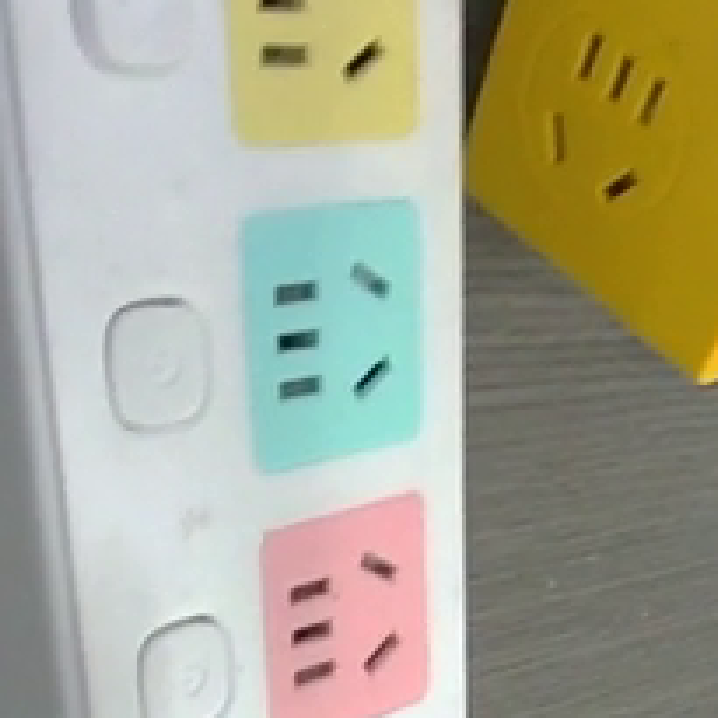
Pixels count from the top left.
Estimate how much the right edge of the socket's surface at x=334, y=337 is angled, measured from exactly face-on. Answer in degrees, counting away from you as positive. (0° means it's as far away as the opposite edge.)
44
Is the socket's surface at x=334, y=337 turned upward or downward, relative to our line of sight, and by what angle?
Down by 3 degrees.
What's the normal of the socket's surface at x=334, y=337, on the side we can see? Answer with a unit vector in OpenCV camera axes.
(0.71, 0.06, -0.70)
